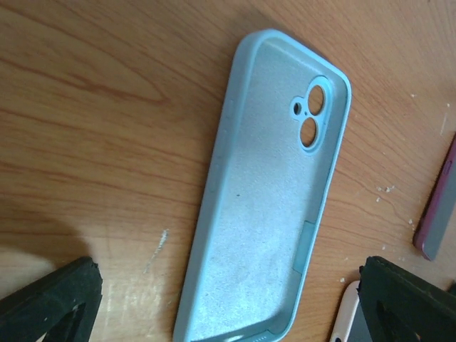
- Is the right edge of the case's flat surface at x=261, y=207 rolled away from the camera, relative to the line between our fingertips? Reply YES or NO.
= YES
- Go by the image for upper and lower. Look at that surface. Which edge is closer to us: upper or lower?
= Upper.
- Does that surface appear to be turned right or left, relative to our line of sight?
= Right.
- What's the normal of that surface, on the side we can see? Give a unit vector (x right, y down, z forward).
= (0.60, 0.21, -0.78)
